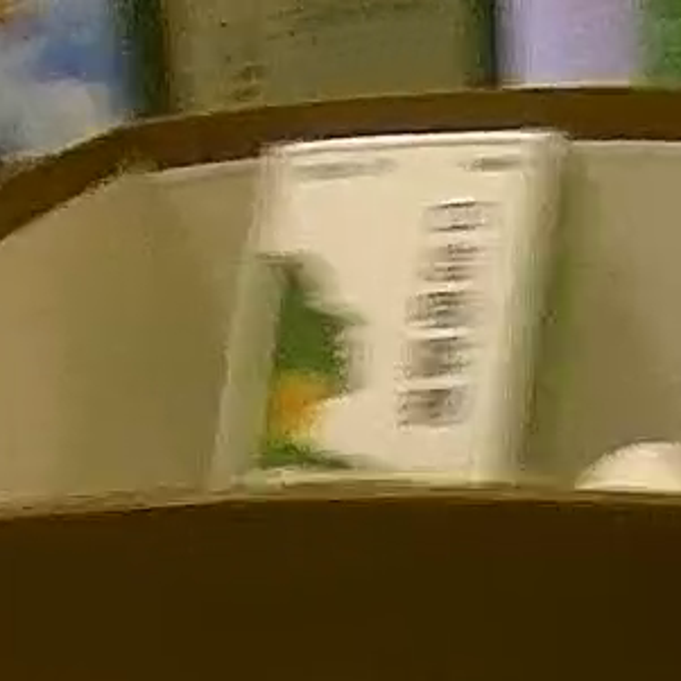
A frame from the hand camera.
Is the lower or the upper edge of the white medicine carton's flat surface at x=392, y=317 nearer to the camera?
The lower edge
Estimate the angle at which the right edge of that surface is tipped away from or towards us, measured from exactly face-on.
19 degrees towards us
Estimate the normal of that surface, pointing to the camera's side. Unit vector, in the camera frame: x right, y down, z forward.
[-0.34, -0.29, -0.90]
